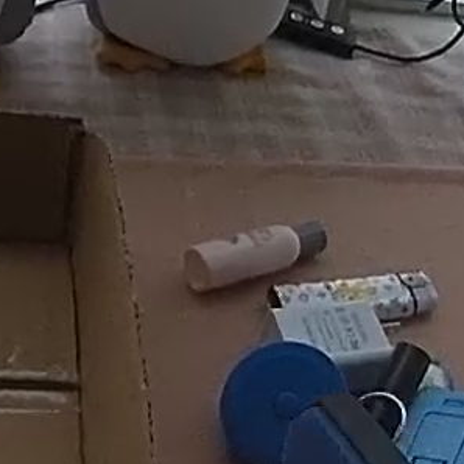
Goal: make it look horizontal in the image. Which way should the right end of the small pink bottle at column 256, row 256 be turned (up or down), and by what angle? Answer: turn it 13 deg down
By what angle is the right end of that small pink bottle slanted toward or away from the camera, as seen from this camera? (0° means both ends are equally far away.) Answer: 37 deg away from the camera
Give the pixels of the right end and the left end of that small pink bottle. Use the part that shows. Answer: column 328, row 238 and column 184, row 273
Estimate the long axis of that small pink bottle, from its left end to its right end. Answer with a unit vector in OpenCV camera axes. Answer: x=0.79, y=-0.16, z=0.59
